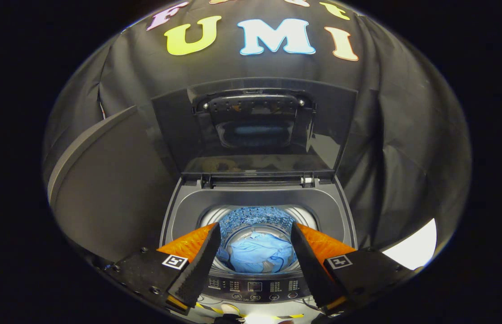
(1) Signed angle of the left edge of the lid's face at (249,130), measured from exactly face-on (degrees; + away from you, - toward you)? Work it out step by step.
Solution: Normal (right, down, forward): x=-0.03, y=0.62, z=-0.78
Result: 3
